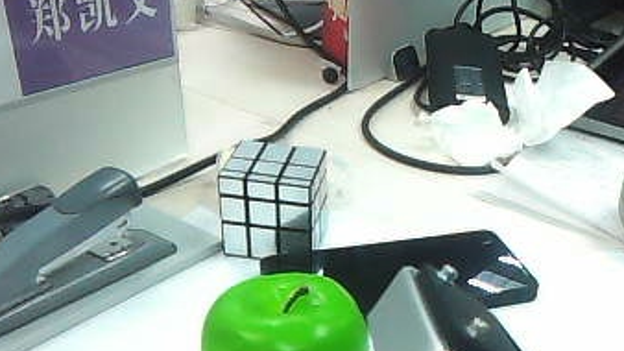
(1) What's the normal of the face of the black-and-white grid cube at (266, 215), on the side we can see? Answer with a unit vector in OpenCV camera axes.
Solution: x=-0.18, y=0.43, z=-0.89
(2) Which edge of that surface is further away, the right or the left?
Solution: The left edge
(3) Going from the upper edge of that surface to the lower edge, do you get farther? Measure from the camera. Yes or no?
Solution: Yes
